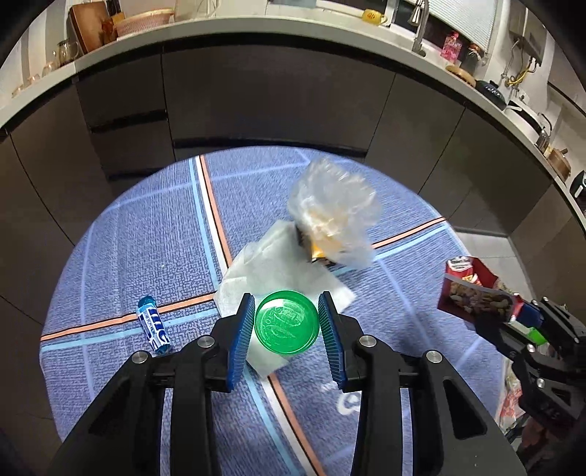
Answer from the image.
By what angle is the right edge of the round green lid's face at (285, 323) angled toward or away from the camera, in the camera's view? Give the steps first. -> Normal (right, down, forward): [0.00, -0.33, -0.94]
Result: Toward by 2°
